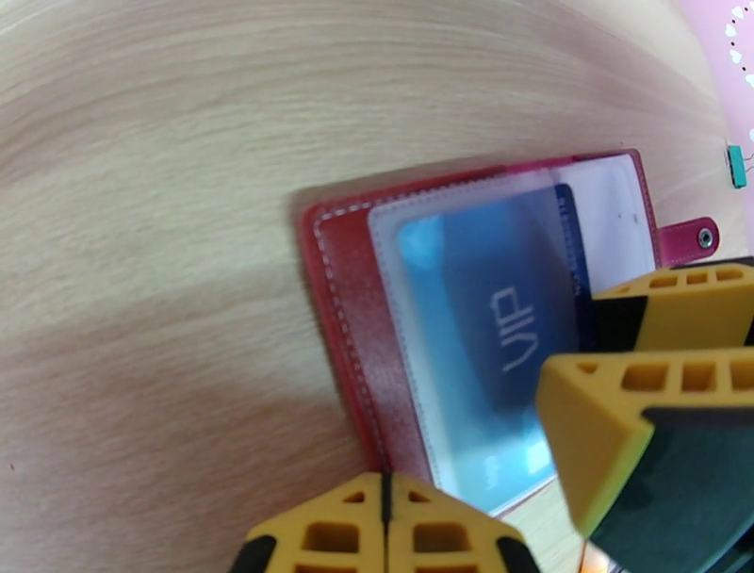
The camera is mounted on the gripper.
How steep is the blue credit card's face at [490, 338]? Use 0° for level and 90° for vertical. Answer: 6 deg
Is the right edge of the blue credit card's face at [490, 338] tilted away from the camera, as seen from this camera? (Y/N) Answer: Y
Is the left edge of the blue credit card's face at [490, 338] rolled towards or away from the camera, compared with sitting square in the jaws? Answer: towards the camera
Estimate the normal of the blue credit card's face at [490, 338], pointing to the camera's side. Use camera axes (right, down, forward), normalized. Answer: (0.35, 0.05, -0.93)
